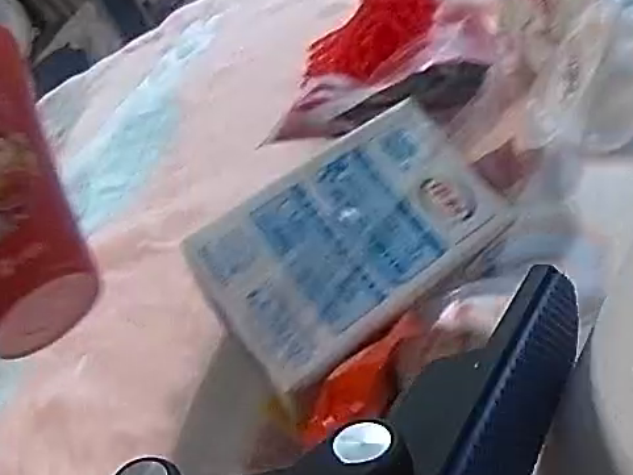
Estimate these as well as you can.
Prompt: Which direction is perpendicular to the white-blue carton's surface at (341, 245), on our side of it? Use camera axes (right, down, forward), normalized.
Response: [-0.02, -0.40, -0.91]

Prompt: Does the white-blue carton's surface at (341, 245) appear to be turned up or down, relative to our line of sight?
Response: up

